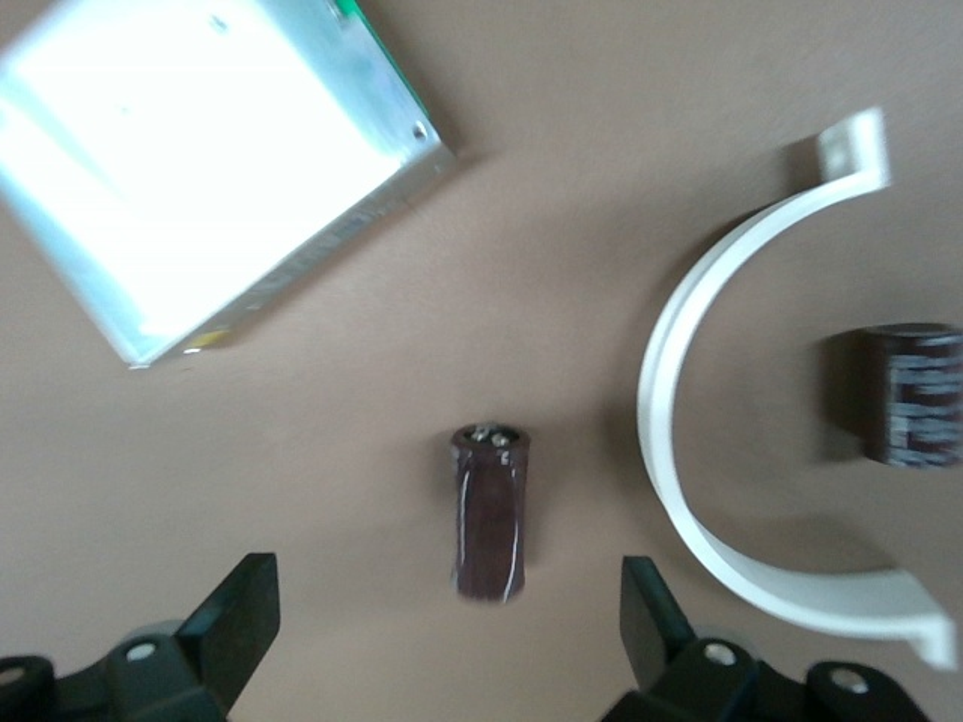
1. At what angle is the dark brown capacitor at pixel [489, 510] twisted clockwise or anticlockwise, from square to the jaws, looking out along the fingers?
clockwise by 1°
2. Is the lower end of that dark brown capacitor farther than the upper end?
yes
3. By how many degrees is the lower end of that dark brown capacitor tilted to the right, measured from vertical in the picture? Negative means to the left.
0
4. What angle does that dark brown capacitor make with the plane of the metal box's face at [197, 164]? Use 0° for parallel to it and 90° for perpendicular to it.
3°
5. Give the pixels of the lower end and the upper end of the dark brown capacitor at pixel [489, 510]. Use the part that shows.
[489, 602] and [488, 423]
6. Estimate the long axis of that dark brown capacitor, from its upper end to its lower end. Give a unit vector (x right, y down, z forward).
(0.00, 0.99, 0.14)
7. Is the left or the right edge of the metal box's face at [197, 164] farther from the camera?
left
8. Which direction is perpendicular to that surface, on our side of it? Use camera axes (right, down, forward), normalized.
(-0.08, 0.19, -0.98)
